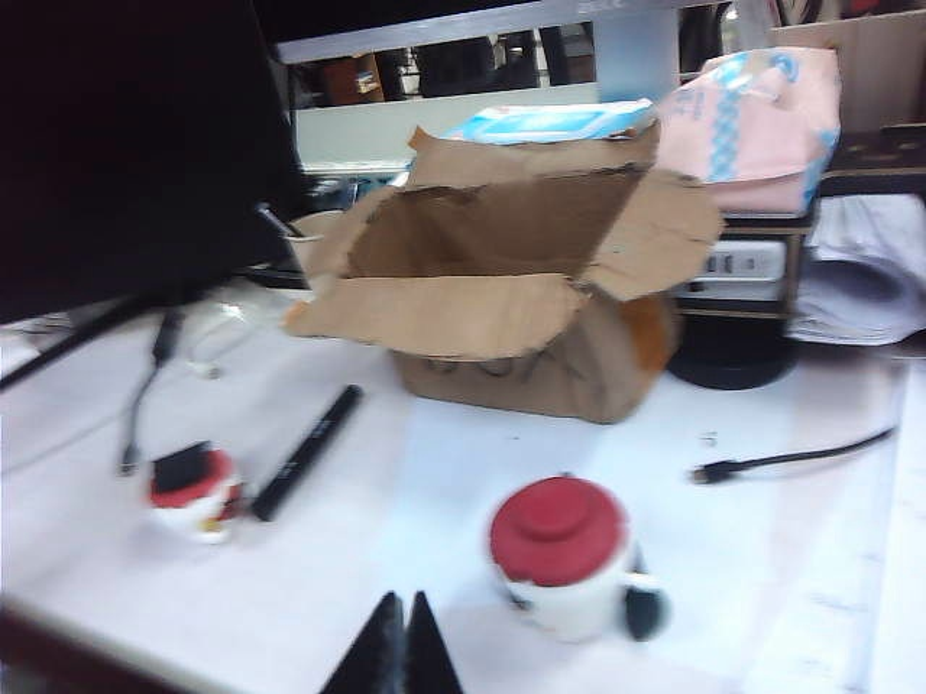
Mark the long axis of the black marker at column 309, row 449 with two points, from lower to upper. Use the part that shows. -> column 256, row 516 and column 358, row 387
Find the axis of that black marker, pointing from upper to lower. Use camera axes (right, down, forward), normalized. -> [-0.32, 0.52, -0.80]
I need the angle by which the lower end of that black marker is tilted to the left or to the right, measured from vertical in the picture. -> 38 degrees to the left
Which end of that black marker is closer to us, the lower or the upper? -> the lower end
